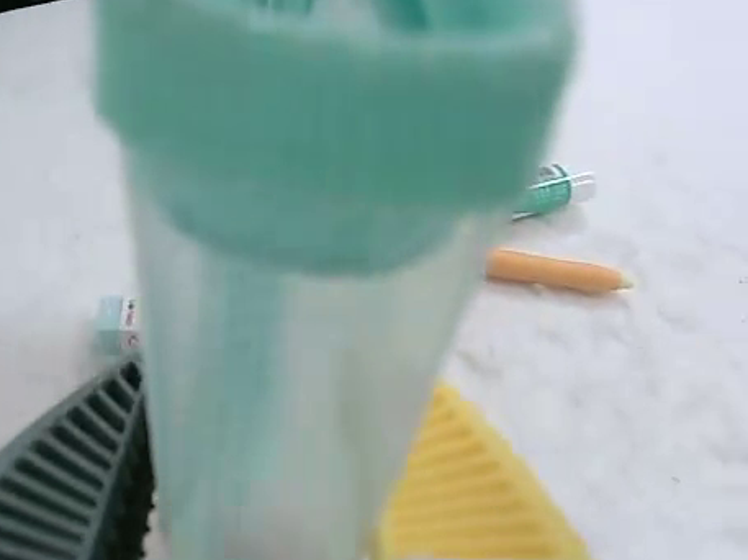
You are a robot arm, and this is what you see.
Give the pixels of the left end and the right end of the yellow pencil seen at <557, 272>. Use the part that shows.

<488, 262> and <631, 284>

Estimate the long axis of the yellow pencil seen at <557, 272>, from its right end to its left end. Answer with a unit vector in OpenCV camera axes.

x=-0.99, y=-0.15, z=0.01

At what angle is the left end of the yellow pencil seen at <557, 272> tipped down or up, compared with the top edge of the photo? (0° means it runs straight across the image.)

up by 9 degrees

